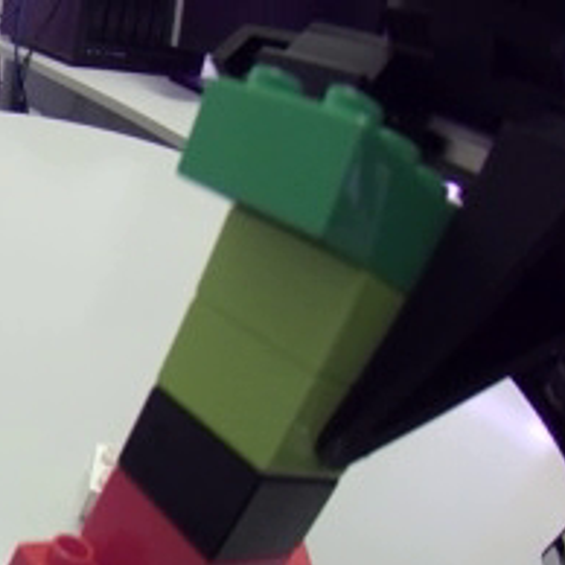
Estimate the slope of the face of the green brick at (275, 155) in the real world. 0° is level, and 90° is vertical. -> 76°.
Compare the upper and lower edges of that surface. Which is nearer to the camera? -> Lower.
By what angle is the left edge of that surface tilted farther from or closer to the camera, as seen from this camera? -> 34° farther.
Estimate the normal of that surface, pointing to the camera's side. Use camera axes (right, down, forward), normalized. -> x=-0.52, y=-0.15, z=-0.84
